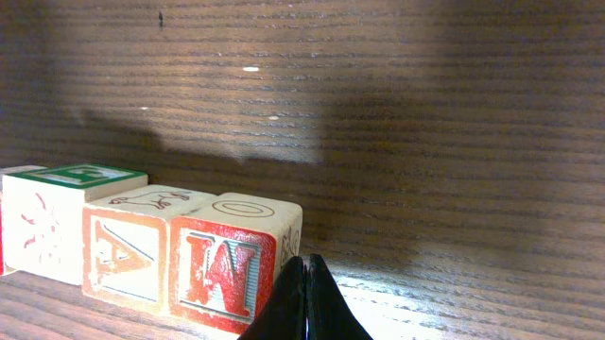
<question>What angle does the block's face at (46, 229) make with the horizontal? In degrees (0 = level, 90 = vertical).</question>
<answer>4 degrees</answer>
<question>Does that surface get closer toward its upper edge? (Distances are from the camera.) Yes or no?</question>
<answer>yes</answer>
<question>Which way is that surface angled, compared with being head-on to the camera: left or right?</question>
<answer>left</answer>
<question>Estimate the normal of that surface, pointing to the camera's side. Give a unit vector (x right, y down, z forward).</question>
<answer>x=-0.19, y=0.07, z=-0.98</answer>
